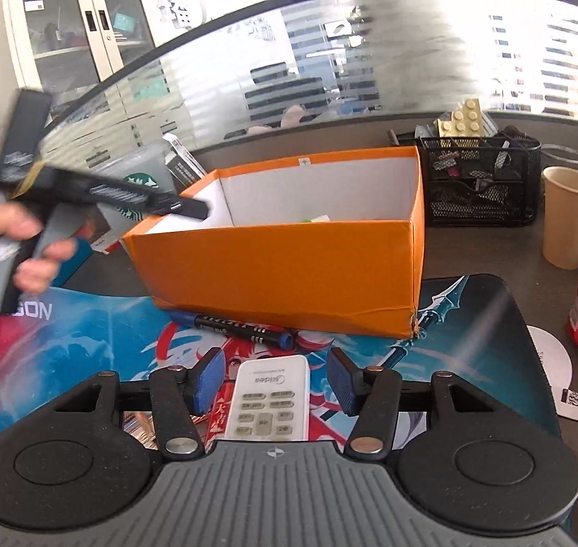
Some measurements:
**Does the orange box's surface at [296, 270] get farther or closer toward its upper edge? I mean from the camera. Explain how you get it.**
Normal (right, down, forward): [-0.36, 0.56, -0.75]
Result: Closer.

